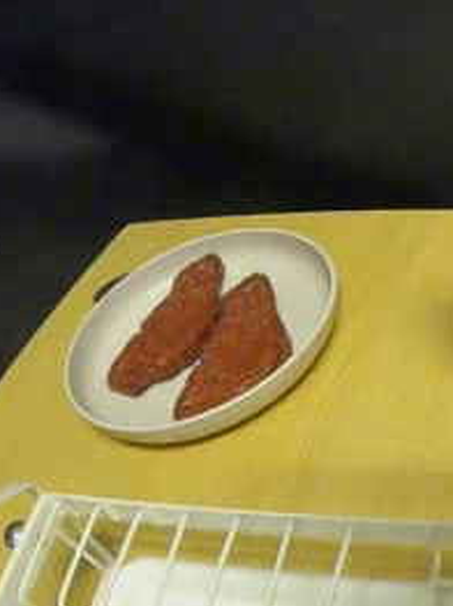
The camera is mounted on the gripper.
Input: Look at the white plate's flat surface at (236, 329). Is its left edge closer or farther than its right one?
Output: farther
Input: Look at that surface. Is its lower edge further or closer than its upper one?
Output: closer
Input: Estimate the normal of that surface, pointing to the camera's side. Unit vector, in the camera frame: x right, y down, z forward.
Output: (-0.38, -0.73, -0.57)
